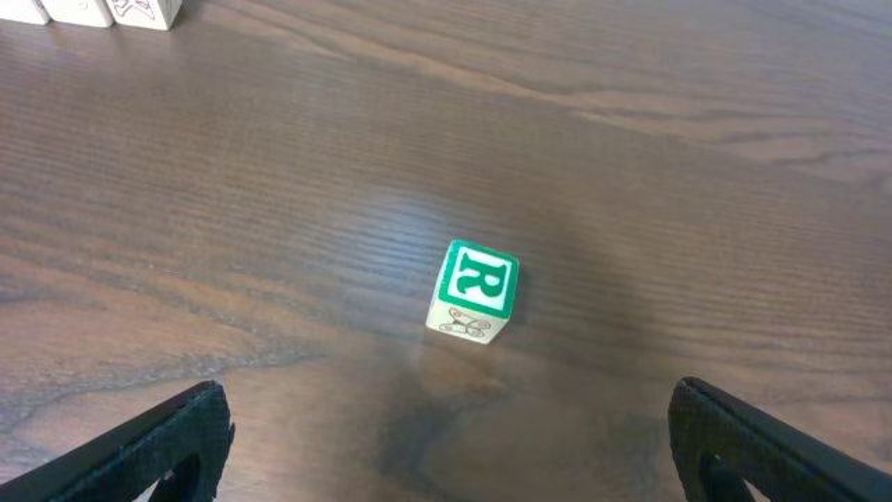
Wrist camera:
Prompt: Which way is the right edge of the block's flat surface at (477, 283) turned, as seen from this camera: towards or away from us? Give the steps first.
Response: Normal (right, down, forward): [0.19, -0.46, -0.86]
Result: away from us

